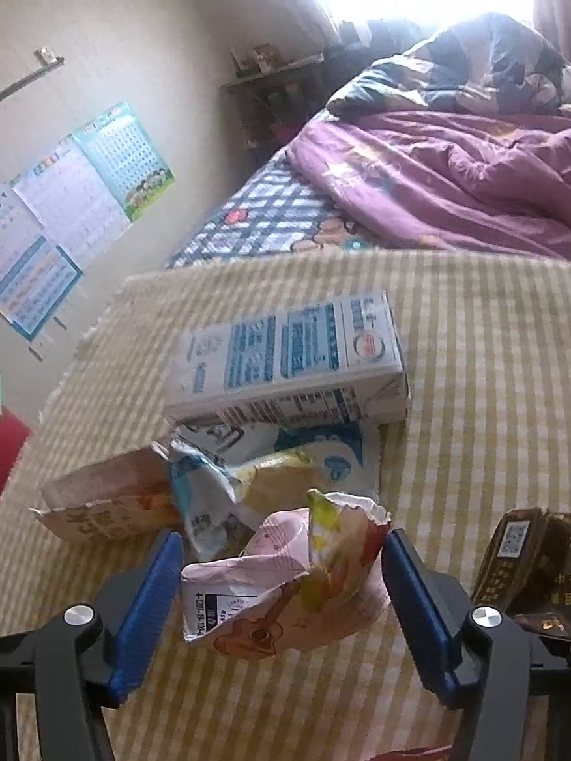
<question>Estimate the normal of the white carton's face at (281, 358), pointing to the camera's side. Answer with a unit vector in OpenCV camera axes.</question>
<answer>x=-0.29, y=-0.60, z=-0.75</answer>
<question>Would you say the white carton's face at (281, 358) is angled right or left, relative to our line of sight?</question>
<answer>Left.</answer>
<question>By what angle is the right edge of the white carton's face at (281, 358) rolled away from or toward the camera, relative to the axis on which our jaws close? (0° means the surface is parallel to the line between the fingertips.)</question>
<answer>18 degrees toward.</answer>
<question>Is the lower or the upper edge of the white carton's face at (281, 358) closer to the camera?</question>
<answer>Lower.</answer>
